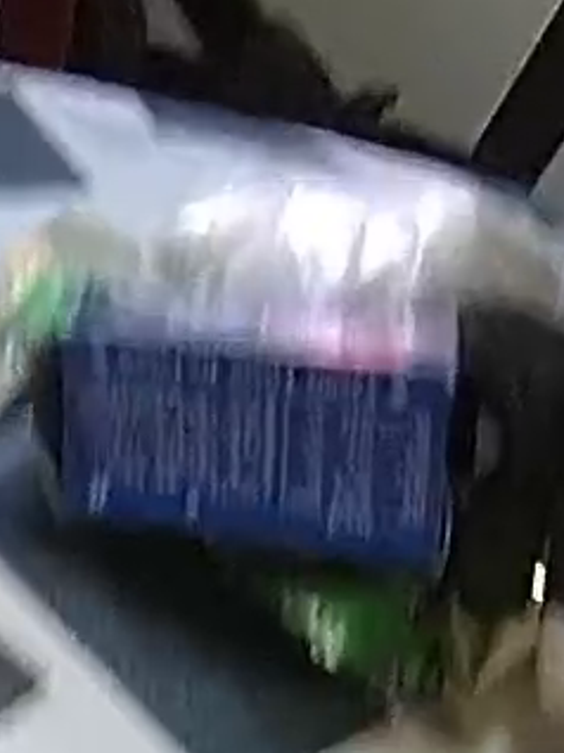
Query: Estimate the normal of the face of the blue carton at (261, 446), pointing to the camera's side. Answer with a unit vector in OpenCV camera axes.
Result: (-0.23, 0.17, -0.96)
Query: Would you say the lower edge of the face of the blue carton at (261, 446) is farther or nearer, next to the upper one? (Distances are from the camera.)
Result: farther
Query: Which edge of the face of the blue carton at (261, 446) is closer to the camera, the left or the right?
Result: right
